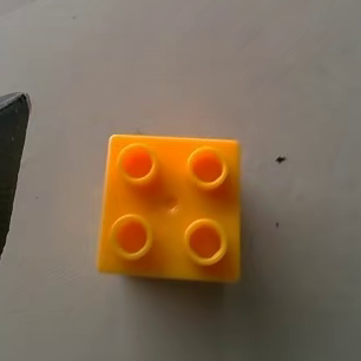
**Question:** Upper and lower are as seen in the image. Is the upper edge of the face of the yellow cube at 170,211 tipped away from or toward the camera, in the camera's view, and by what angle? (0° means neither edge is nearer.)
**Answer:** 6° away from the camera

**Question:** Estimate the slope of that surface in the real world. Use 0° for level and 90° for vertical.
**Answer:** 4°

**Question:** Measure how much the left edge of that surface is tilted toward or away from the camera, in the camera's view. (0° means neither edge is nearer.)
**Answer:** 4° away from the camera

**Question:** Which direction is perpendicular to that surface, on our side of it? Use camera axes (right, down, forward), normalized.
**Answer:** (-0.05, -0.16, -0.99)

